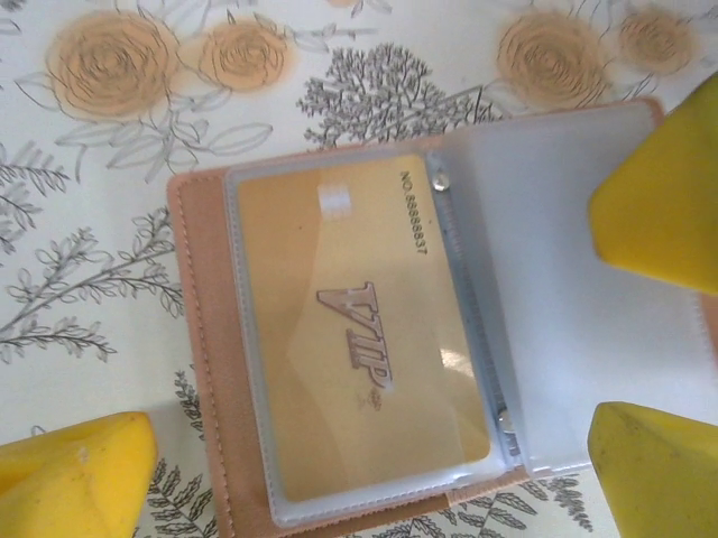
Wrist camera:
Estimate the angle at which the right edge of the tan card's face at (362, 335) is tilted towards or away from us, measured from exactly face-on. 4 degrees away.
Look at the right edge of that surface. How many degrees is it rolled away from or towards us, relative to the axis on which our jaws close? 5 degrees away.
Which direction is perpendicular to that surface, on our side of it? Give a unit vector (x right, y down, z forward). (0.05, -0.20, -0.98)
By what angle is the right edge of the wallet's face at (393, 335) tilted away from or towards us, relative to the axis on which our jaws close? 3 degrees away.
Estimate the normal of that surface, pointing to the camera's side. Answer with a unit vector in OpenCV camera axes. (0.03, -0.19, -0.98)
